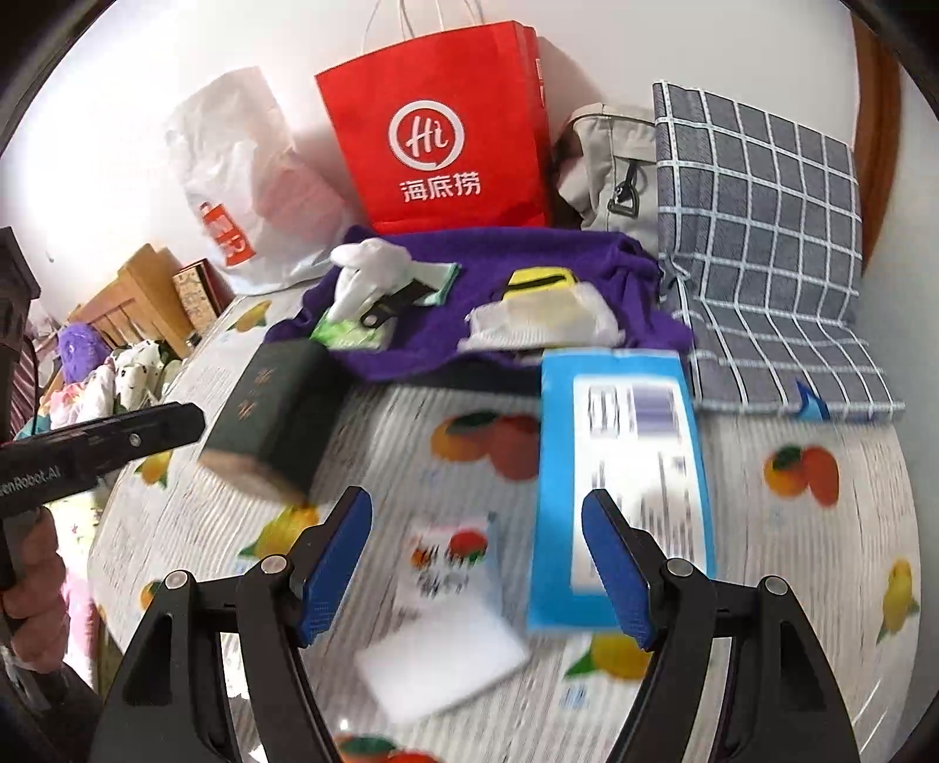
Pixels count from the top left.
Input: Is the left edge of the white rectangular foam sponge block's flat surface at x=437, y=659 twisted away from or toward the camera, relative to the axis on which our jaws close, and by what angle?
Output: 9 degrees away.
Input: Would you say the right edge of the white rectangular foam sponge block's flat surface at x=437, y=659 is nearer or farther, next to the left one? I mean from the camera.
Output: Nearer.
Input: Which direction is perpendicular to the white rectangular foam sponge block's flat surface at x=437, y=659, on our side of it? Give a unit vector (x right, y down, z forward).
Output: [-0.16, -0.68, -0.71]
